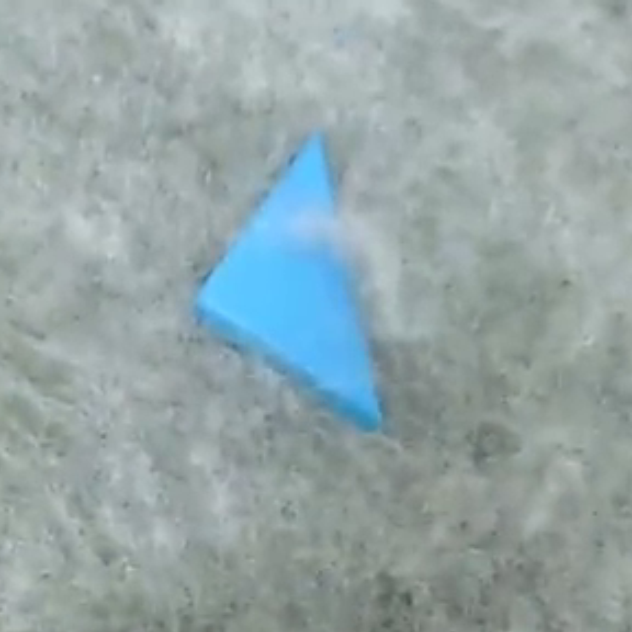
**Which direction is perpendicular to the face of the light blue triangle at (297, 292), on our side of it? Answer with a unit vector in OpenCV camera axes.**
(0.34, -0.40, -0.85)

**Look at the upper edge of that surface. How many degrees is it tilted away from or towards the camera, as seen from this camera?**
27 degrees away

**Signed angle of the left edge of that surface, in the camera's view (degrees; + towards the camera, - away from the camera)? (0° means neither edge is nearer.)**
21

